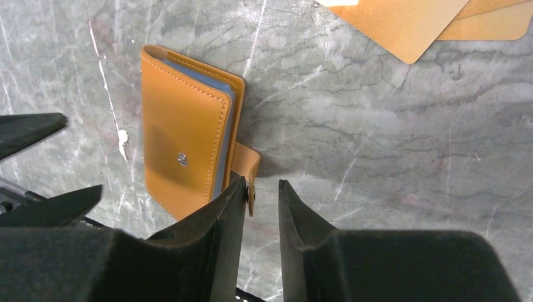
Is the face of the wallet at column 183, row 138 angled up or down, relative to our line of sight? Down
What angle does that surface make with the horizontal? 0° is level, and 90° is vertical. 7 deg
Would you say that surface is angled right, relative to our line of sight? No
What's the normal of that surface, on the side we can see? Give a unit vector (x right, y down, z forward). (-0.56, 0.32, -0.76)
